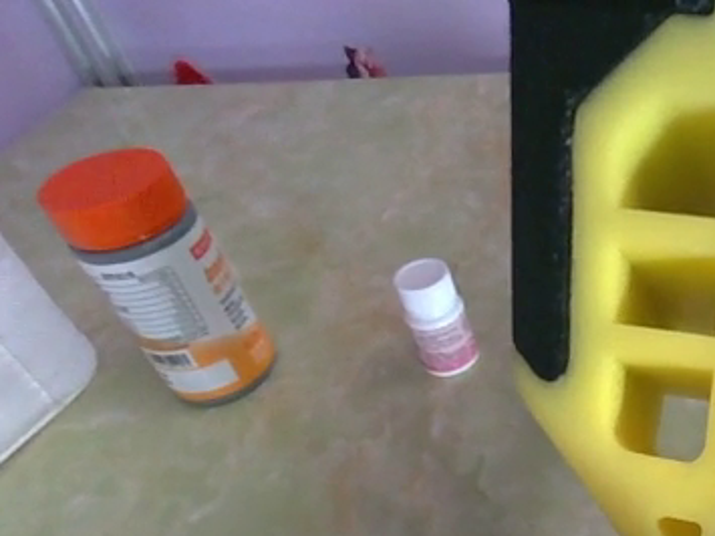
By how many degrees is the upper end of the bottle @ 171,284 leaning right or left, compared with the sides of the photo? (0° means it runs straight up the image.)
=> Left by 33°.
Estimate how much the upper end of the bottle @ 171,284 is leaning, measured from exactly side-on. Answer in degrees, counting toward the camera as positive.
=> 25
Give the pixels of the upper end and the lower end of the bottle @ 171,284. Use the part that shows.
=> 87,158 and 243,394
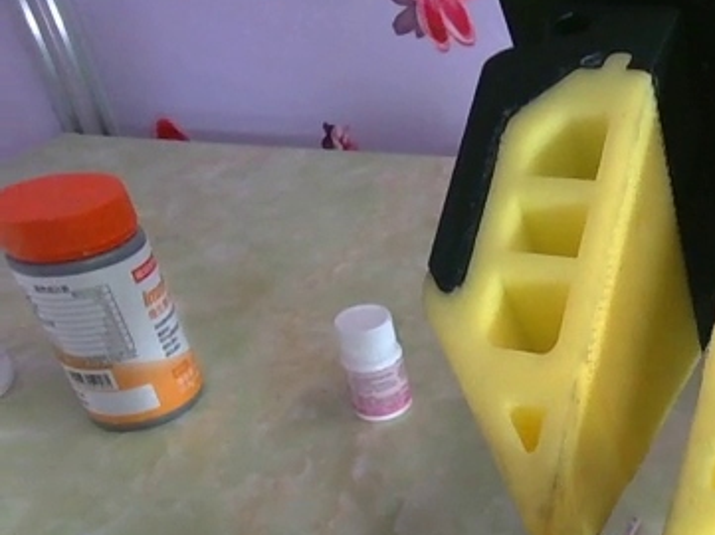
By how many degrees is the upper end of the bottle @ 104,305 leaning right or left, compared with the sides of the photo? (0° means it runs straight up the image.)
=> Left by 22°.
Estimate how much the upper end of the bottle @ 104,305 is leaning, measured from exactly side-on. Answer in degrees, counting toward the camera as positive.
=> 23
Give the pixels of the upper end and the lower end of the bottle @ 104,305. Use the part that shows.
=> 52,175 and 152,425
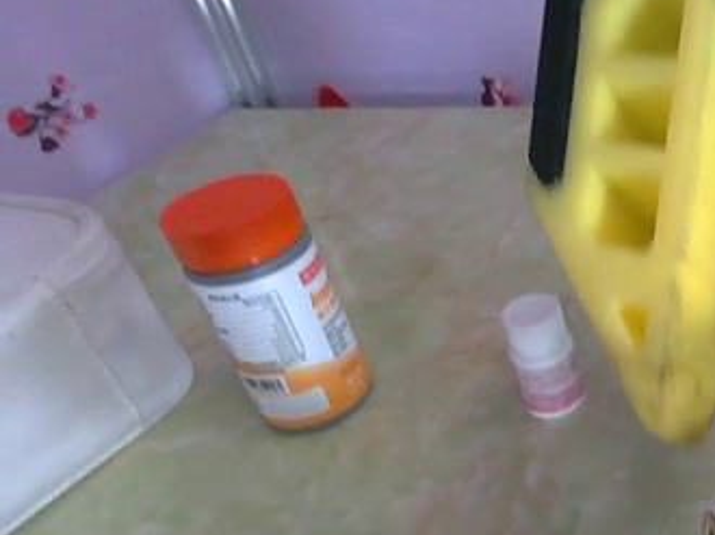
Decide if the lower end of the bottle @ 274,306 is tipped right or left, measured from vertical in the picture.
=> Right.
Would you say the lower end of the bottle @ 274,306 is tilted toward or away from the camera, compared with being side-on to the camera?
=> Away.
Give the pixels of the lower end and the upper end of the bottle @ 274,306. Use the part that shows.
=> 332,422 and 213,183
